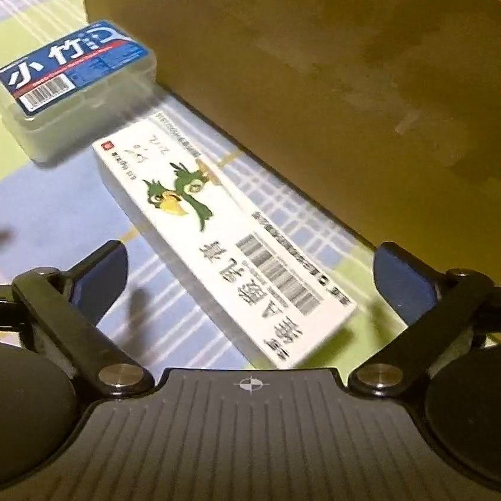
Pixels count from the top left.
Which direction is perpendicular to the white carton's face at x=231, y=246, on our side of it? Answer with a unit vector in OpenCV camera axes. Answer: (0.06, -0.46, -0.89)
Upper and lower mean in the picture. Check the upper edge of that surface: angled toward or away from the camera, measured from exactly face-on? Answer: Away.
